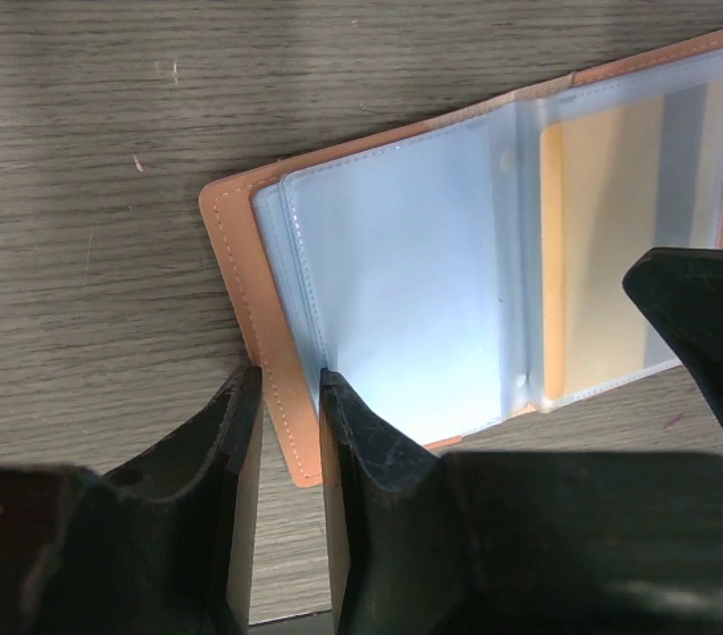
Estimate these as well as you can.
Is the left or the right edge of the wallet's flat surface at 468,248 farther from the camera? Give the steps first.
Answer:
Normal (right, down, forward): (0.29, 0.38, -0.88)
Result: The right edge
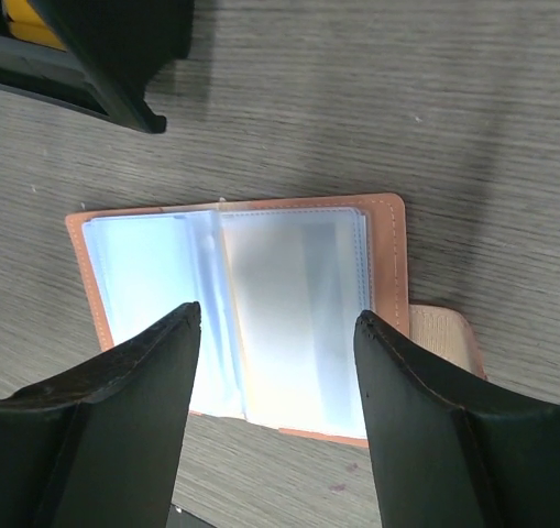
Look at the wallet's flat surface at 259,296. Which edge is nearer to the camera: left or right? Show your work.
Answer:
Normal (right, down, forward): (-0.39, 0.30, -0.87)
Result: The right edge
